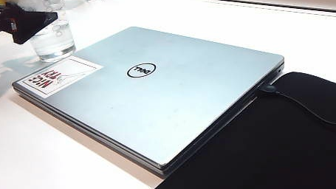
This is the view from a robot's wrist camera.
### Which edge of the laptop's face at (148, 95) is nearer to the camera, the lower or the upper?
lower

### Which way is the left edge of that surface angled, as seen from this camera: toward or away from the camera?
away

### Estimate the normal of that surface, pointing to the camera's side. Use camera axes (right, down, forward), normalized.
[-0.21, -0.82, -0.53]

